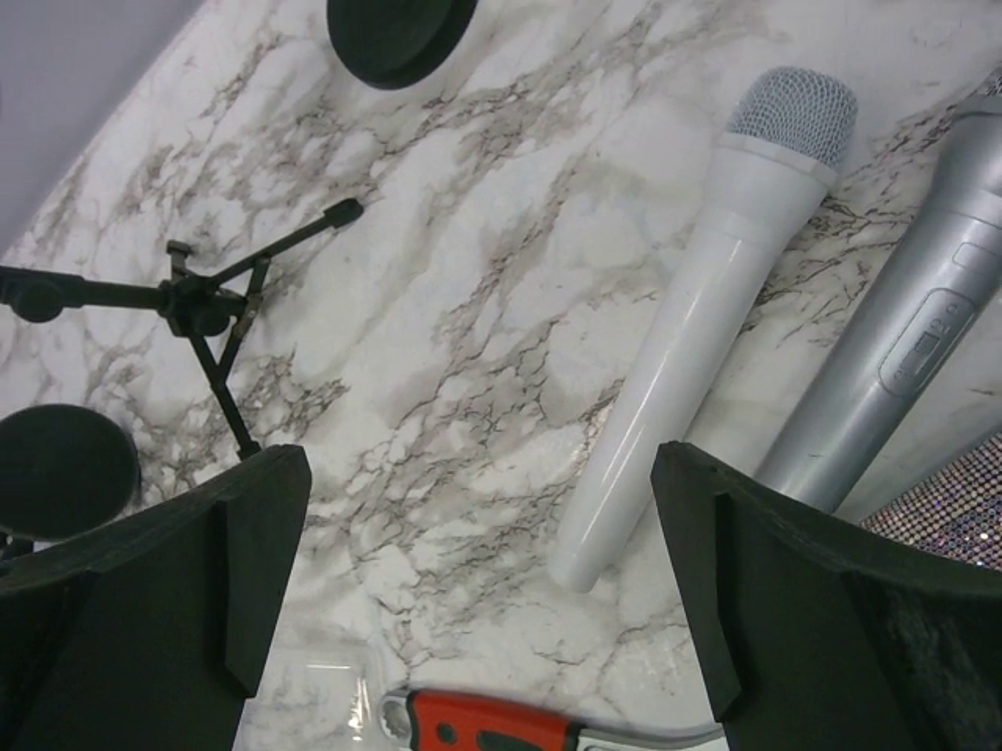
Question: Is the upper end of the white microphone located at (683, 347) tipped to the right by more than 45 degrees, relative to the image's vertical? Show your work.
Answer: Ends: upper (822, 74); lower (561, 585)
Result: nope

